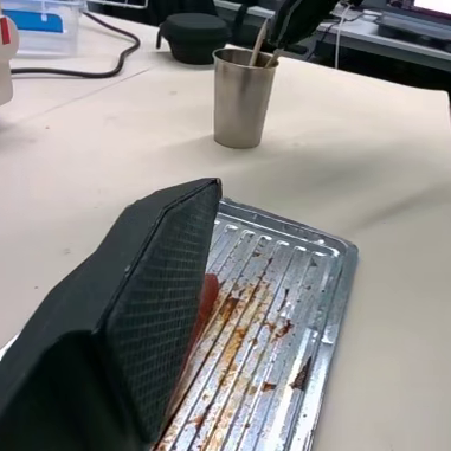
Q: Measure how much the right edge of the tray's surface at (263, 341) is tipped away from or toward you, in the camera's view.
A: 9 degrees away.
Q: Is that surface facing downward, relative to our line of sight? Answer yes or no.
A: No.
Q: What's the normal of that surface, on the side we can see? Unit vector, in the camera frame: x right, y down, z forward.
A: x=0.08, y=-0.80, z=-0.59
